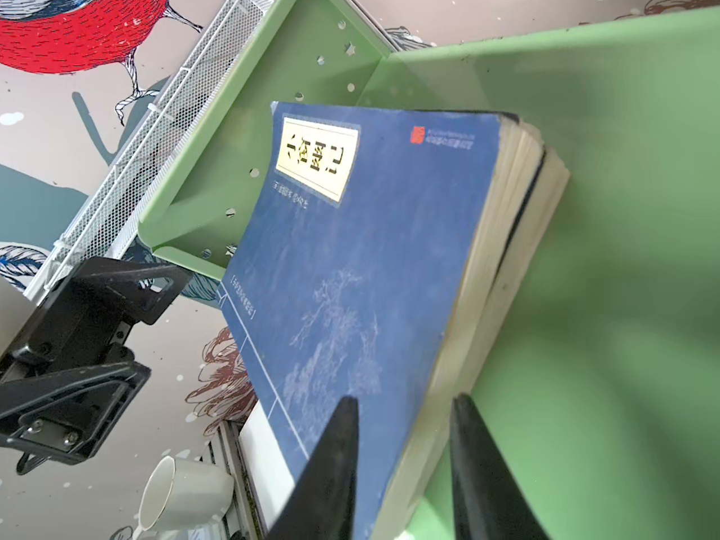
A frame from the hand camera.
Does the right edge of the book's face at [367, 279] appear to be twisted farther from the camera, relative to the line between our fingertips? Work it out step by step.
Normal (right, down, forward): x=-0.79, y=-0.18, z=-0.59
Line between the fingertips: x=0.99, y=0.01, z=-0.10
Result: No.

